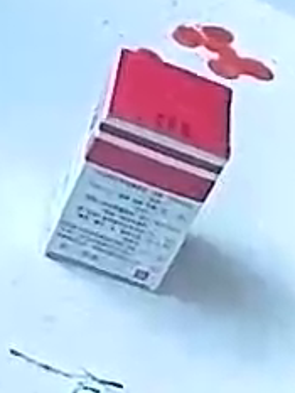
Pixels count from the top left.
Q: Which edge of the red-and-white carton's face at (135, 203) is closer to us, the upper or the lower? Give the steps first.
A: Normal (right, down, forward): (-0.09, 0.61, -0.79)
Result: the upper edge
